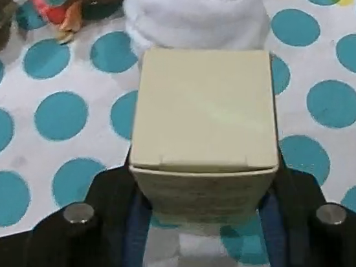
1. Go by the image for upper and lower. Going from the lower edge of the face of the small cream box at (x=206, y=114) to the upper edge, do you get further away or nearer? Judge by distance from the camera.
Further away
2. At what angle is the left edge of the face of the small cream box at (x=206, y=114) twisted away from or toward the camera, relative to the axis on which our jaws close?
1° toward
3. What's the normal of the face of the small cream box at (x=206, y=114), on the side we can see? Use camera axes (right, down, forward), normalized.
[-0.03, -0.39, -0.92]
